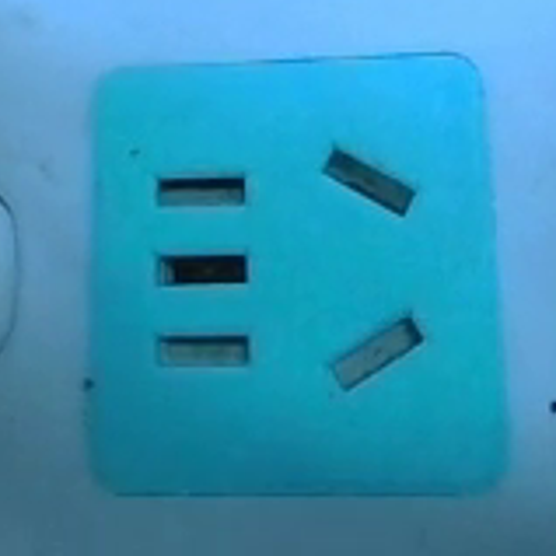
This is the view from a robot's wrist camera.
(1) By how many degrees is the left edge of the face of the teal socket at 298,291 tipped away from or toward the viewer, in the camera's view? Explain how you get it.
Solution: Normal (right, down, forward): [-0.14, -0.01, -0.99]
Result: away by 7°
